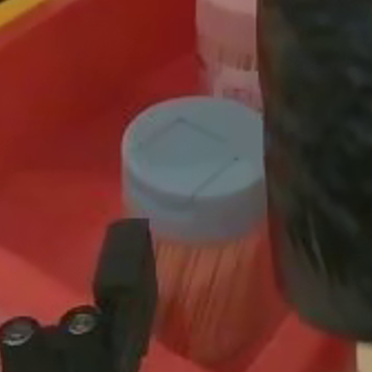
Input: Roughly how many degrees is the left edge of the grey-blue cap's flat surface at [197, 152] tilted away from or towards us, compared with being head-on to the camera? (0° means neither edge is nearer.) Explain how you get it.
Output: Normal (right, down, forward): x=0.00, y=-0.69, z=-0.72
Result: Towards us by 1°.
